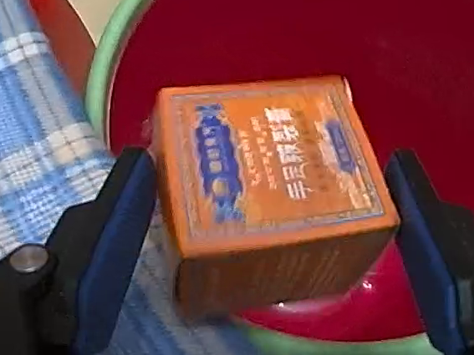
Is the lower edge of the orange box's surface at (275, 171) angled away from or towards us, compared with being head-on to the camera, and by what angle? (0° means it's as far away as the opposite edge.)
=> towards us by 27°
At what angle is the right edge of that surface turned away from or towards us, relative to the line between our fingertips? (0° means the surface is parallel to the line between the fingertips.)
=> away from us by 4°
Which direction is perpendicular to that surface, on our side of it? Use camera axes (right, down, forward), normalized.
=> x=0.02, y=-0.44, z=-0.90
